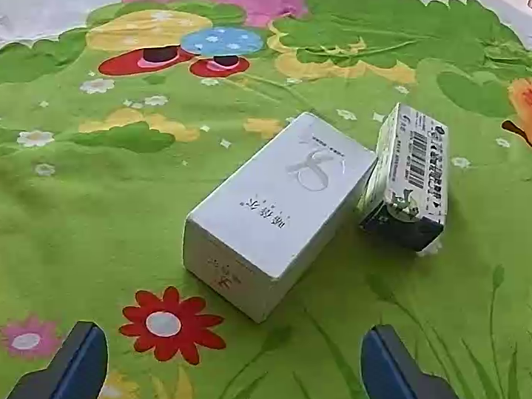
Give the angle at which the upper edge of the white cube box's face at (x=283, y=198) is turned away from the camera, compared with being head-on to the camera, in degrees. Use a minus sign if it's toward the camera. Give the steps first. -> Normal (right, down, forward): x=0.16, y=-0.61, z=-0.78
Result: 38
